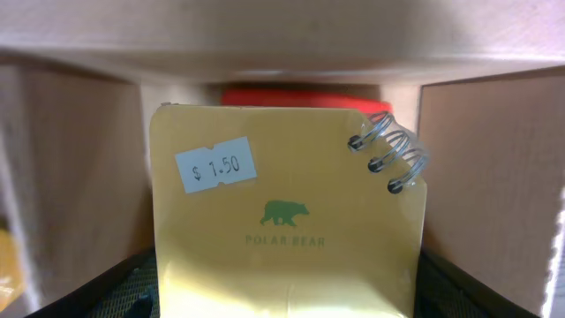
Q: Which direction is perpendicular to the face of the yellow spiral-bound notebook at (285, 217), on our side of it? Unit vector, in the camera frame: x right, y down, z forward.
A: (0.01, 0.12, -0.99)
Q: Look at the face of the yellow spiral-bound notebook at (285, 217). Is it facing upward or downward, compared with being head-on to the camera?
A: Down
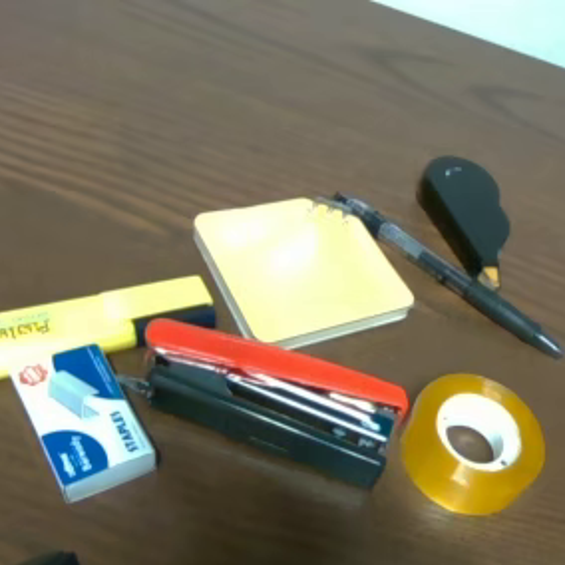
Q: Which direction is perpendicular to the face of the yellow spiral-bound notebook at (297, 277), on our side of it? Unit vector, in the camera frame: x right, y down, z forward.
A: (0.14, -0.67, -0.73)
